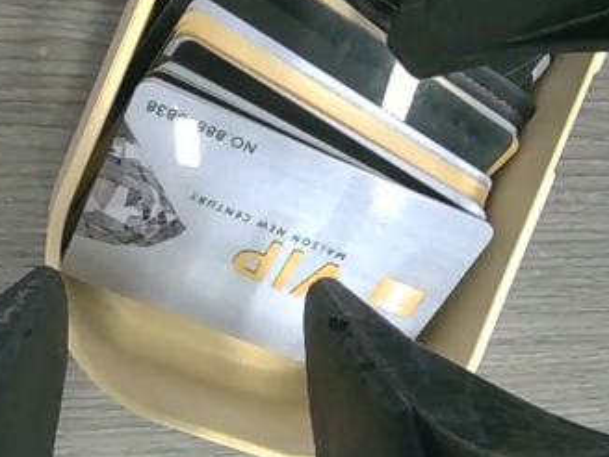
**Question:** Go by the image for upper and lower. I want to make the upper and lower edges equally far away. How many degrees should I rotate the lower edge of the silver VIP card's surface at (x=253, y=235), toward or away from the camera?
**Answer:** turn it toward the camera by 31 degrees

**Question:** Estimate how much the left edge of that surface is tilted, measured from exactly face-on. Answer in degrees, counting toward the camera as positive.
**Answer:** 2

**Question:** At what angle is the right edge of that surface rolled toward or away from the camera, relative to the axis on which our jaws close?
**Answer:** toward by 2 degrees

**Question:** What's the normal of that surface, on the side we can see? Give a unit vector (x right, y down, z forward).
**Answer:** x=0.08, y=0.51, z=-0.85

